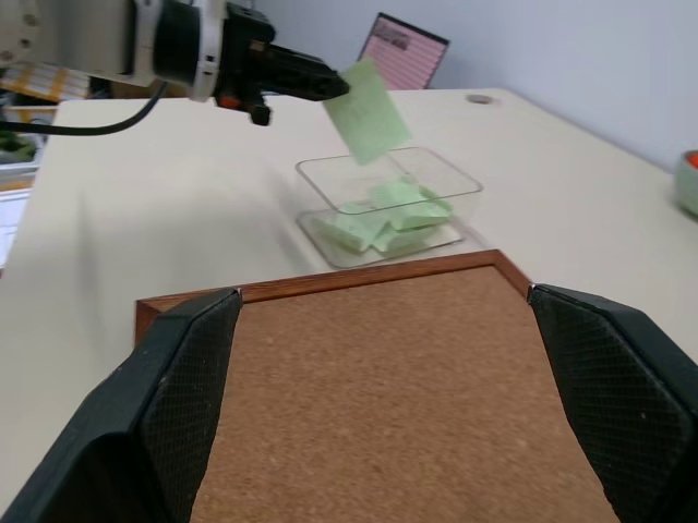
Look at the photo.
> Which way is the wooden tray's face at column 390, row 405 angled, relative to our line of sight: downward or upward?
Up.
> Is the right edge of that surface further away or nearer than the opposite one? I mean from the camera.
Further away.
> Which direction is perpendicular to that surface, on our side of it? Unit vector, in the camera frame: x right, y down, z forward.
(0.11, -0.80, -0.59)
